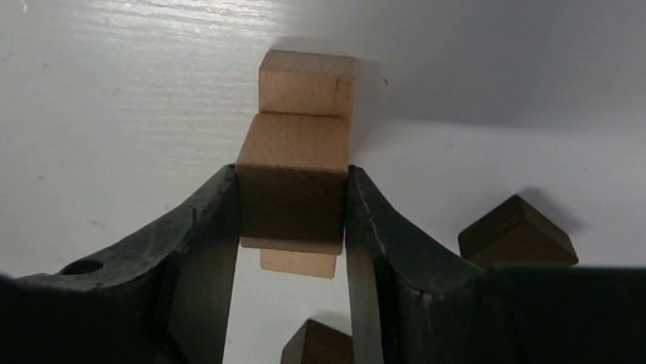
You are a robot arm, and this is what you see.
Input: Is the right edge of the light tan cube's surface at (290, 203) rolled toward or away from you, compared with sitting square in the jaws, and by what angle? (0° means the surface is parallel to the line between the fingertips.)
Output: 4° toward me.
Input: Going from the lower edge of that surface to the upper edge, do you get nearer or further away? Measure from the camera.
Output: Nearer.
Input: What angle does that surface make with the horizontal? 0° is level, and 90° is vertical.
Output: 8°.
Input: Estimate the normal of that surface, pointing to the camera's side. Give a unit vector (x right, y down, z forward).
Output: (-0.05, 0.51, -0.86)
